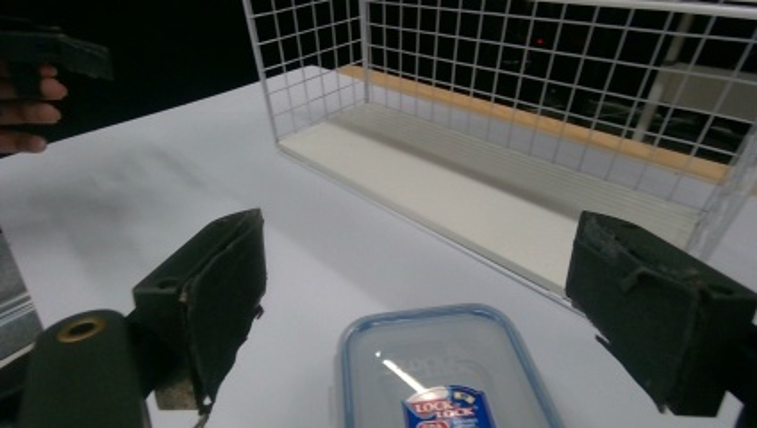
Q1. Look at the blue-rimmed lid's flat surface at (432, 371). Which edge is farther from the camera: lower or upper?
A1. The upper edge.

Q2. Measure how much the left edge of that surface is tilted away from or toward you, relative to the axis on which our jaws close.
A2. Away from me by 3 deg.

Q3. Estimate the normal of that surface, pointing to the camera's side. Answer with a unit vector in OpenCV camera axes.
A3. (-0.05, -0.80, -0.59)

